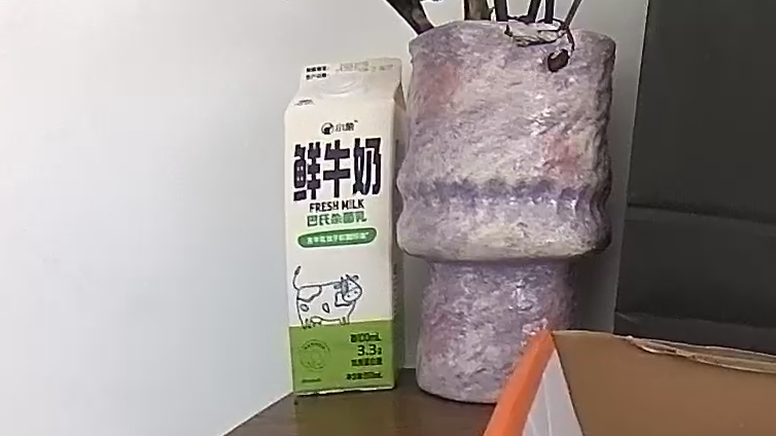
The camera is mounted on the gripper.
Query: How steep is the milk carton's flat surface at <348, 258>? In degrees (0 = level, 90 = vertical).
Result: 89°
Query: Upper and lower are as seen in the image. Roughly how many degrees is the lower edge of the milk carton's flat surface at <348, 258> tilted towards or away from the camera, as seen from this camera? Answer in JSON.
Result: {"direction": "away", "degrees": 5}
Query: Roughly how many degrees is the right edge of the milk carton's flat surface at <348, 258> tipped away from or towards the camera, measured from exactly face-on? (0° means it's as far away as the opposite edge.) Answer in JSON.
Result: {"direction": "towards", "degrees": 11}
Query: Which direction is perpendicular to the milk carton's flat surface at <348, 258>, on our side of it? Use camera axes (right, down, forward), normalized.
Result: x=-0.15, y=0.03, z=-0.99
